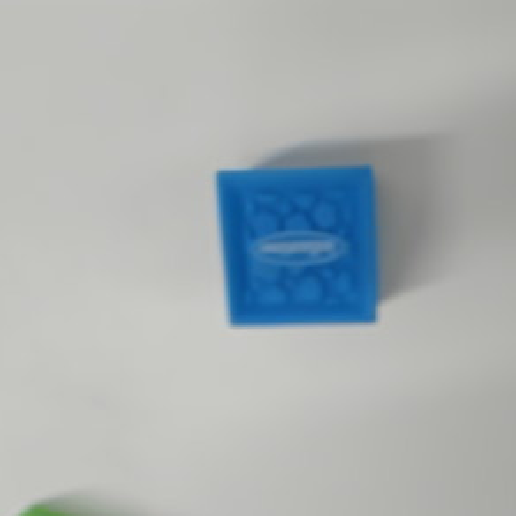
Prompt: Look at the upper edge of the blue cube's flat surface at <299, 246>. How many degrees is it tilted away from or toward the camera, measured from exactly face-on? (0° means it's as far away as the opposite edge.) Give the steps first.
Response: Normal (right, down, forward): x=-0.15, y=0.06, z=-0.99
Result: Toward by 3°.

